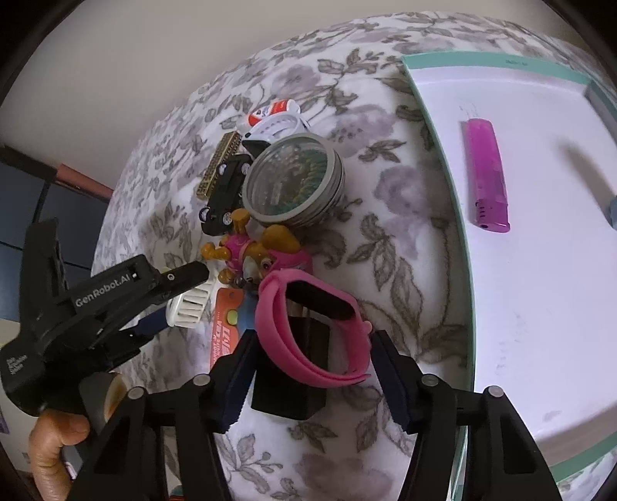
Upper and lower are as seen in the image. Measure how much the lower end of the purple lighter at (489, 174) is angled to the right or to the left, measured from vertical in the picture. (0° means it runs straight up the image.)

To the right by 7 deg

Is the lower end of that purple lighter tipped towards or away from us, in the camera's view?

Towards us

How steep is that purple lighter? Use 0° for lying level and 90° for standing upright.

1 deg

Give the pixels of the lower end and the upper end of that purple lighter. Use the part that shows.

(492, 232) and (478, 118)

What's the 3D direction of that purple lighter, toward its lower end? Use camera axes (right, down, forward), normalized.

[-0.23, 0.95, -0.21]

